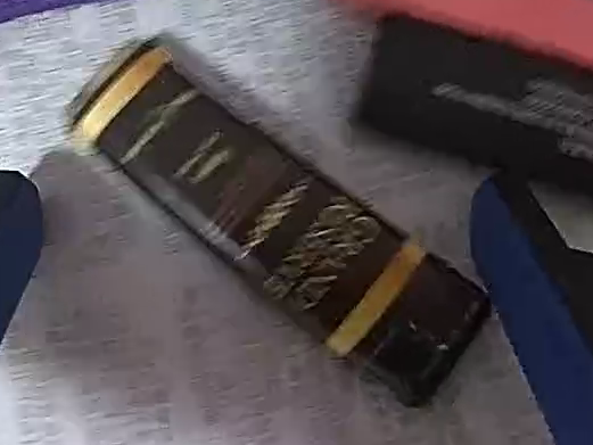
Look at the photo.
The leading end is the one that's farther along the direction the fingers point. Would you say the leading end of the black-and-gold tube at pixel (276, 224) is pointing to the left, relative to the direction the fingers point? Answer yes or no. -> Yes.
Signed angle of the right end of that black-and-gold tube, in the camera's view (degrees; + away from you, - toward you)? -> -2
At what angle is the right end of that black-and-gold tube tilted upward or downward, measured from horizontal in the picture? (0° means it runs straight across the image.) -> Downward by 39 deg.
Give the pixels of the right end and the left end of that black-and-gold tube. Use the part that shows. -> (458, 363) and (100, 75)
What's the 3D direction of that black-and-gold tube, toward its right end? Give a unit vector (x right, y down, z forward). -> [0.78, 0.63, -0.02]
